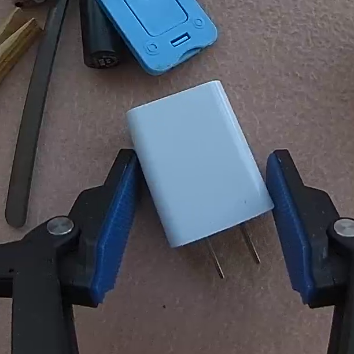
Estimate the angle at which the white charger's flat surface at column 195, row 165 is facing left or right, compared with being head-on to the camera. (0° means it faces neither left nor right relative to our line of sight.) 1° left
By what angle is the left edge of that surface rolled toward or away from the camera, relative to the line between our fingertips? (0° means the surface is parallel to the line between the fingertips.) 0°
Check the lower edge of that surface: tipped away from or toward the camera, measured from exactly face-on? toward
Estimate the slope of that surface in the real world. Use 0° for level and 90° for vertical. 4°
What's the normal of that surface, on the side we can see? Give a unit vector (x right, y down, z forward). [-0.06, -0.12, -0.99]
